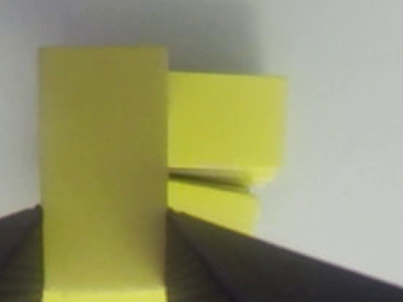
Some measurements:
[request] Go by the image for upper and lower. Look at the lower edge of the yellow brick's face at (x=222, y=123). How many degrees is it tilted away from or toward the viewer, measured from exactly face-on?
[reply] 1 deg away.
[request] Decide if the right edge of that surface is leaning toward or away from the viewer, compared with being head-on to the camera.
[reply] Away.
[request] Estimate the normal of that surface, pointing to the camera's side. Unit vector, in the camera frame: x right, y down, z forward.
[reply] [0.17, 0.06, -0.98]
